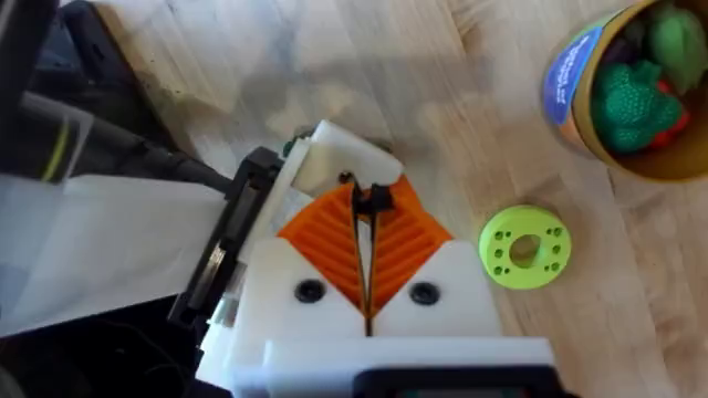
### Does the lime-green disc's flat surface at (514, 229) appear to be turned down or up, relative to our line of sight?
down

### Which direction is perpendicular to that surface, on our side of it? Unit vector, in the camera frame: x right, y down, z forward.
(0.01, 0.27, -0.96)

